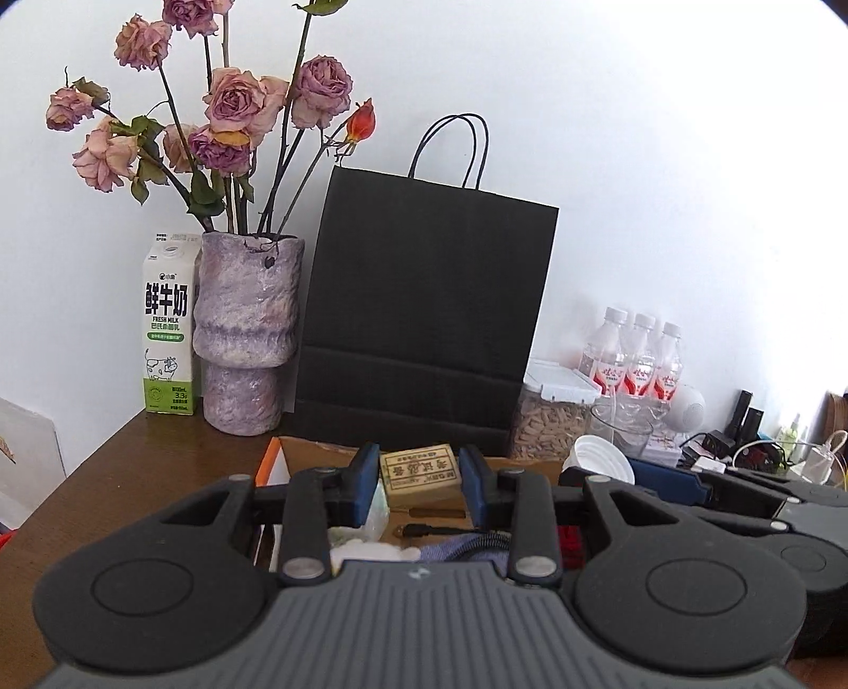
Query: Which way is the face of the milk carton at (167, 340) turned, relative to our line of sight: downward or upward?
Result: downward
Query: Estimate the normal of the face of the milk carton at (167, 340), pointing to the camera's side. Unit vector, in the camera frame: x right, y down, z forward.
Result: [0.33, 0.27, -0.90]
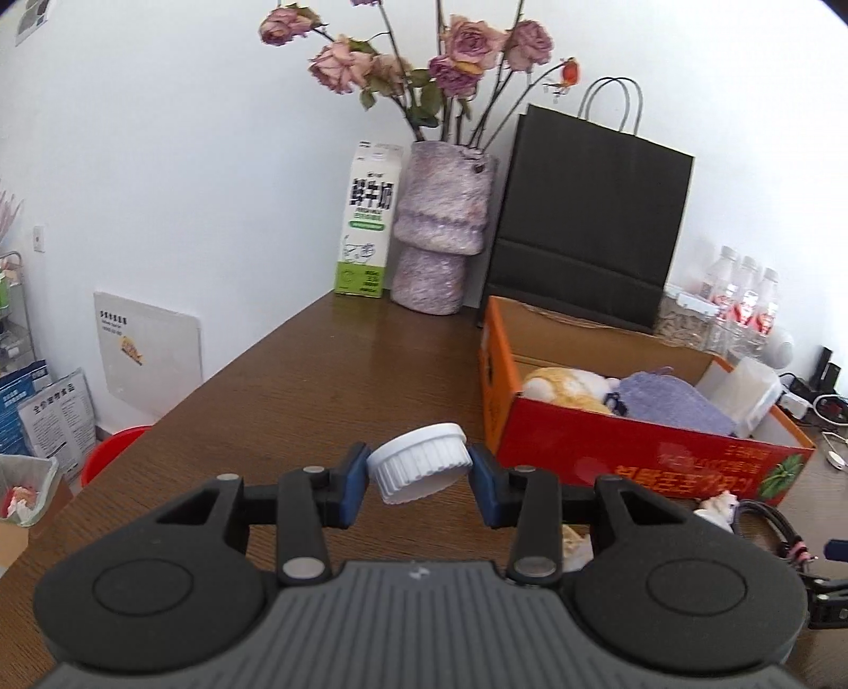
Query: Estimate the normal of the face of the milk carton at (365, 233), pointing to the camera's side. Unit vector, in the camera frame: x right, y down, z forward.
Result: [0.08, 0.38, -0.92]
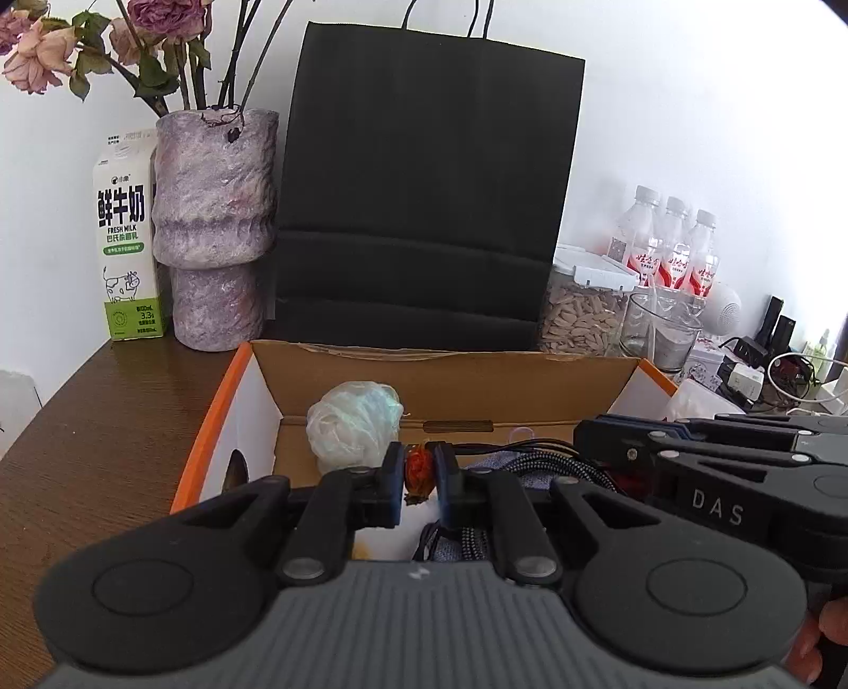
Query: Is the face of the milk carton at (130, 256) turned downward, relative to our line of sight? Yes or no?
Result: yes
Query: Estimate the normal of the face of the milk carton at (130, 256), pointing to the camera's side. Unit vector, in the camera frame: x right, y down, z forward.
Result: [0.36, 0.44, -0.82]
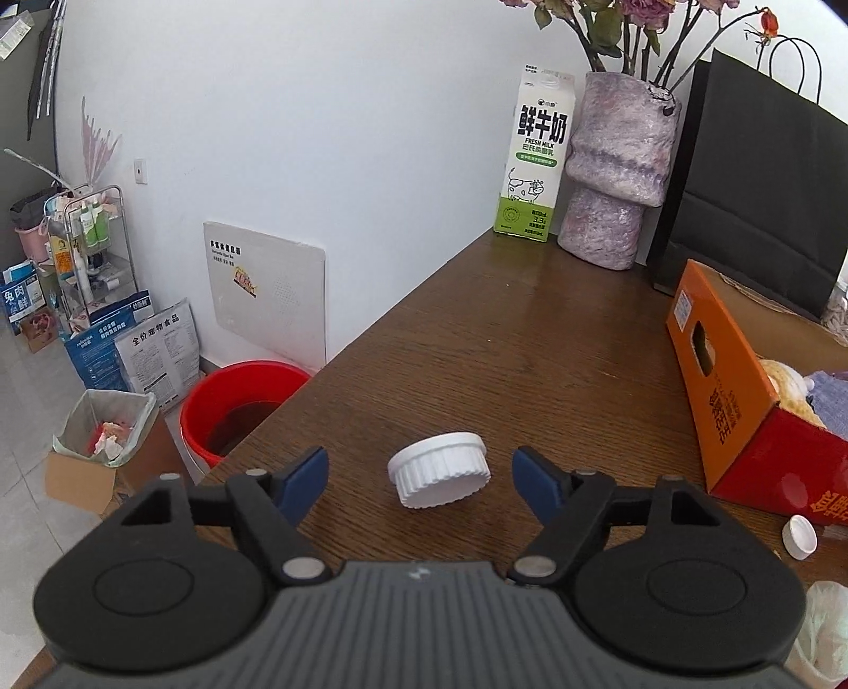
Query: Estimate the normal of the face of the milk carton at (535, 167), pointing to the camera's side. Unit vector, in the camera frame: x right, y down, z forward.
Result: [-0.19, 0.52, -0.83]
